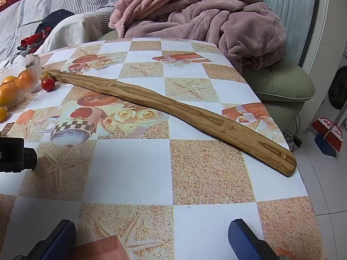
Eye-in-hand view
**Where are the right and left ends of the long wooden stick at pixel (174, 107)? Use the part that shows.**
(296, 166) and (43, 74)

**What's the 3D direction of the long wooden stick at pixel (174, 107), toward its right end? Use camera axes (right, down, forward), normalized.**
x=0.87, y=0.37, z=-0.32

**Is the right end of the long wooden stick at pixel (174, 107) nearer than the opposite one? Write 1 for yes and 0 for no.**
1

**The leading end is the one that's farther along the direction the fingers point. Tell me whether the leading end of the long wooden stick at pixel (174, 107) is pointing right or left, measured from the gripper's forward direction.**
left

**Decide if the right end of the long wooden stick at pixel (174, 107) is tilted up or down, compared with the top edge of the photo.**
down

